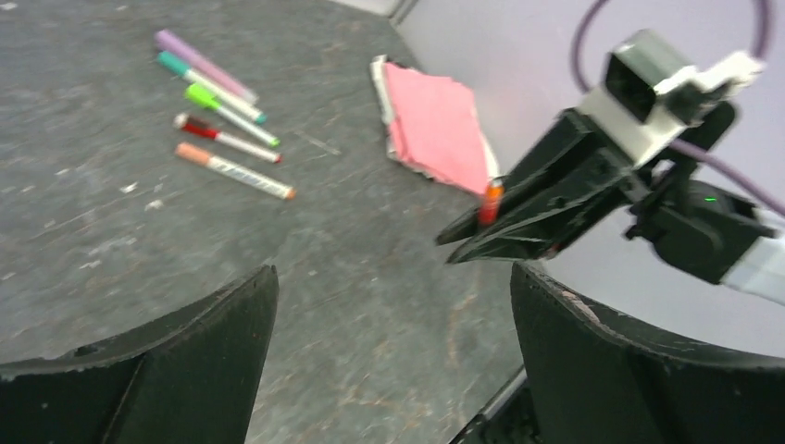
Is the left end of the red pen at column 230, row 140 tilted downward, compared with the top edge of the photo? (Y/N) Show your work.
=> Ends: left column 175, row 117; right column 280, row 161
Result: N
